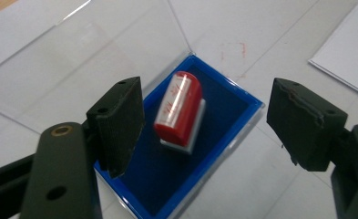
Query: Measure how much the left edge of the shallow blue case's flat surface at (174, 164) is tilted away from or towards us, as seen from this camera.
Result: 11° away from us
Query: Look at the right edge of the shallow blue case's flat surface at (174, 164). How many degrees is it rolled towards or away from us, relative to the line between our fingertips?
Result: 6° towards us
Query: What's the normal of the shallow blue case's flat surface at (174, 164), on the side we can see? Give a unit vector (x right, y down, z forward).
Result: (-0.17, -0.38, -0.91)
